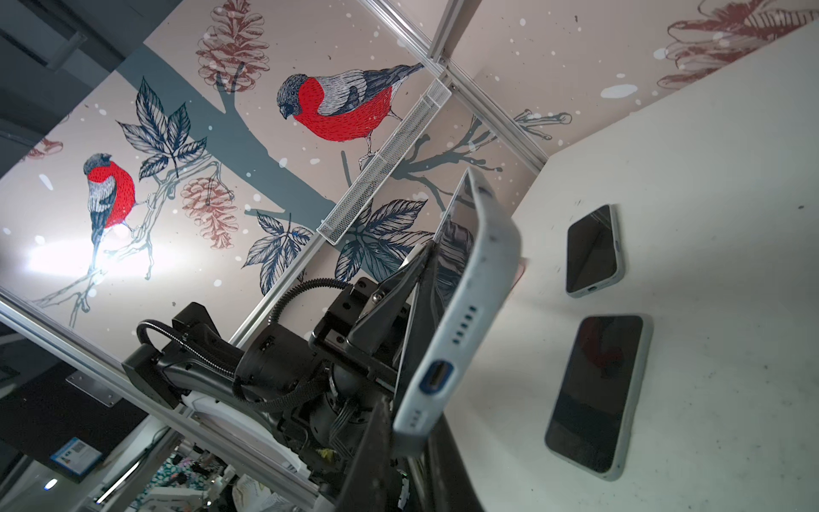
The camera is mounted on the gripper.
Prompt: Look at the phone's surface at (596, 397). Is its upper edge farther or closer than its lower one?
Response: Farther

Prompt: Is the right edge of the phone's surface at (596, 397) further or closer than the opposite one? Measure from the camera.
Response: Closer

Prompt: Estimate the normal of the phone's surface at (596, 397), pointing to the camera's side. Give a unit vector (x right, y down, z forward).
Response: (-0.78, -0.60, -0.18)

